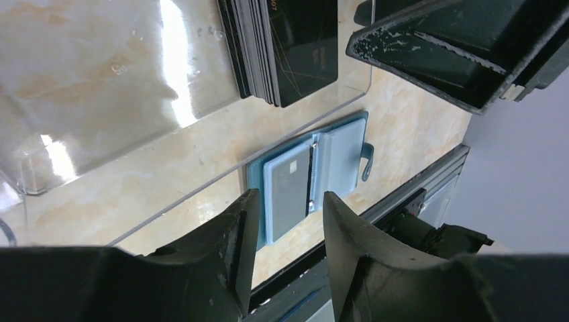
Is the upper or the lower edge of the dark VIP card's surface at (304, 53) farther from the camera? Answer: The lower edge
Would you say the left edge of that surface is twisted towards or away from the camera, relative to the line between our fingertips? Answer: Towards the camera
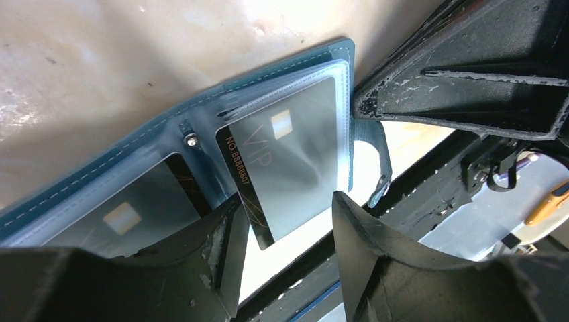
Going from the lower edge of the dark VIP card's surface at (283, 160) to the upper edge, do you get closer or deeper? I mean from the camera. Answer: Closer
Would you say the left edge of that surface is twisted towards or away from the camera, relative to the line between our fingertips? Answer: Towards the camera
